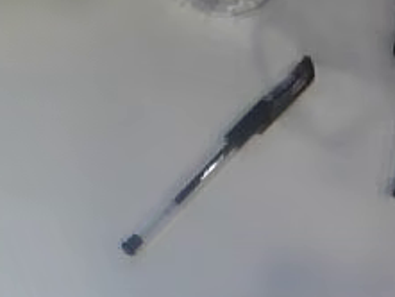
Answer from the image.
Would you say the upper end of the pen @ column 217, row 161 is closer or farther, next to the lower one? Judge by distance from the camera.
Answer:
Farther.
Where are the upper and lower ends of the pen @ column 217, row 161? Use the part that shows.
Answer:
column 313, row 62 and column 126, row 254
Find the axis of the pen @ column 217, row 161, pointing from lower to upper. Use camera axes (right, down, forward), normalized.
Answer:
[0.65, -0.66, 0.38]
